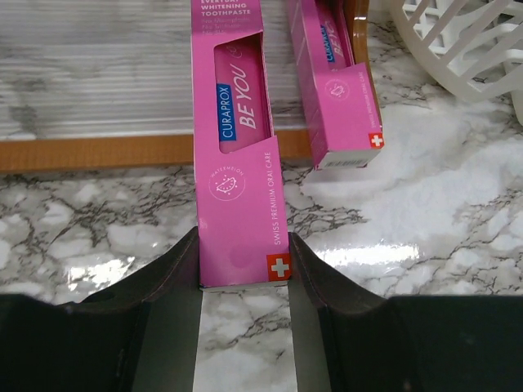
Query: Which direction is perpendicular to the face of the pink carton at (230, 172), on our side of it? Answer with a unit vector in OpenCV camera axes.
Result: x=0.01, y=-0.32, z=-0.95
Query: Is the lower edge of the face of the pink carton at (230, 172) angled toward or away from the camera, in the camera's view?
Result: toward
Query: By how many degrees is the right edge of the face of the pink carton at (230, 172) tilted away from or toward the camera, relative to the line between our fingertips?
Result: away by 1°
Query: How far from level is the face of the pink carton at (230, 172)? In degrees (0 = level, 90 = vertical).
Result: 7°
